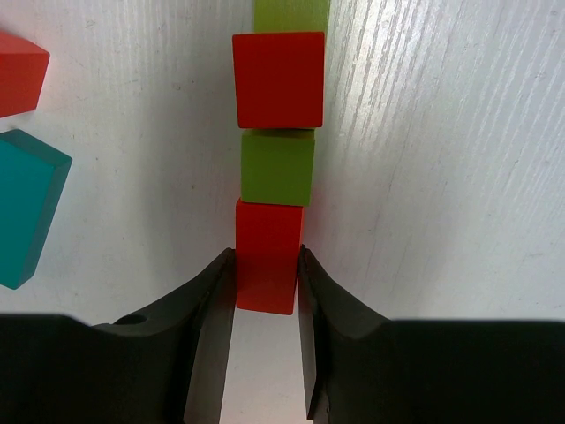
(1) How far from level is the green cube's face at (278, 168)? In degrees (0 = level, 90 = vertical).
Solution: 1°.
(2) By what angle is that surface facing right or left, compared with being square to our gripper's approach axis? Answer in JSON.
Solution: {"direction": "left", "degrees": 3}
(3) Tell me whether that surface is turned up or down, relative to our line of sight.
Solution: Down.
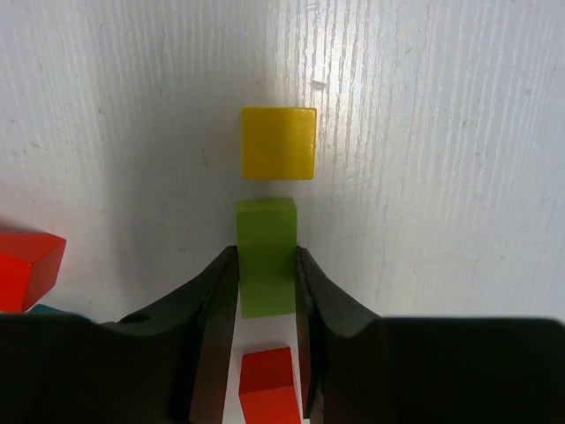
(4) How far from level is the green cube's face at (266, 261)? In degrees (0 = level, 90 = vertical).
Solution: 6°.
